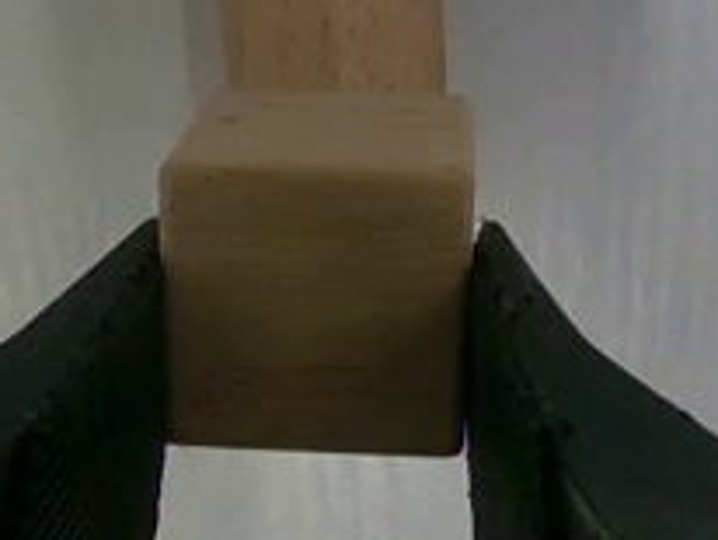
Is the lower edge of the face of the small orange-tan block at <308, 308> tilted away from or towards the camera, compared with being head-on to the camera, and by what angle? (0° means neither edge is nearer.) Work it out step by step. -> Normal (right, down, forward): [-0.04, 0.37, -0.93]
Result: 24 degrees away from the camera
